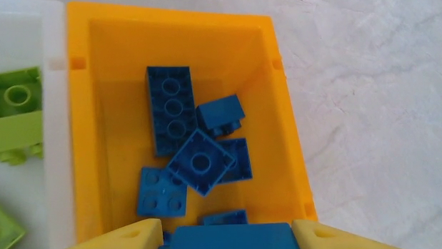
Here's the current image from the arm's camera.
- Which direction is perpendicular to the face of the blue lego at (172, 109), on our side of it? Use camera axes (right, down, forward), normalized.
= x=0.28, y=-0.27, z=-0.92
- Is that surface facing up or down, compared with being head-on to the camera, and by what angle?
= up by 19°
